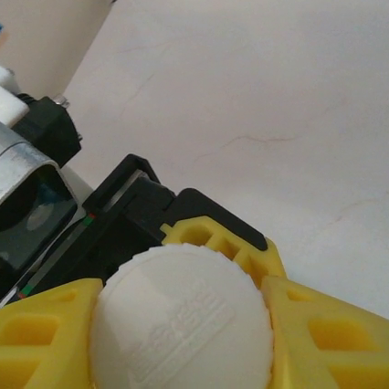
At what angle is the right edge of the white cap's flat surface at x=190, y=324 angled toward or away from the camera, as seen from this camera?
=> 2° away from the camera.
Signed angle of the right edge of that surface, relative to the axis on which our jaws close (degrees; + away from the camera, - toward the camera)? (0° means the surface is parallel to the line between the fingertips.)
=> 0
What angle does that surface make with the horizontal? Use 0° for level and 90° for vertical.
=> 30°.
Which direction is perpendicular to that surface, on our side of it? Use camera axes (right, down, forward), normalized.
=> x=0.04, y=-0.39, z=-0.92
